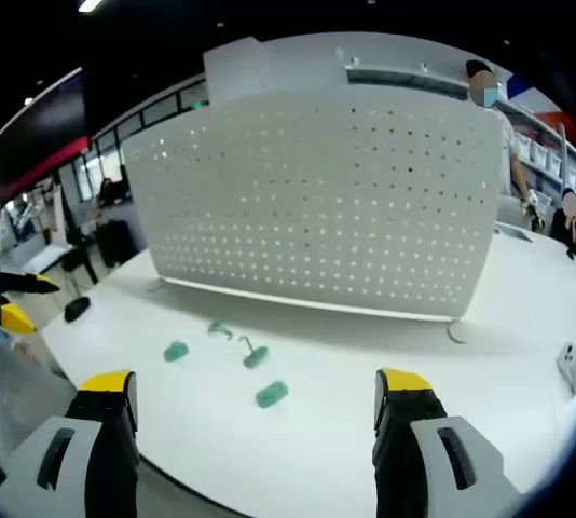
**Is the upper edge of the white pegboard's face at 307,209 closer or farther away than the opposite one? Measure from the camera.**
closer

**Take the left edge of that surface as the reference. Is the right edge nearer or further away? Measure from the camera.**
nearer

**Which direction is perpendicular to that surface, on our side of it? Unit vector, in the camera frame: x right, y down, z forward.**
x=-0.28, y=0.48, z=-0.83

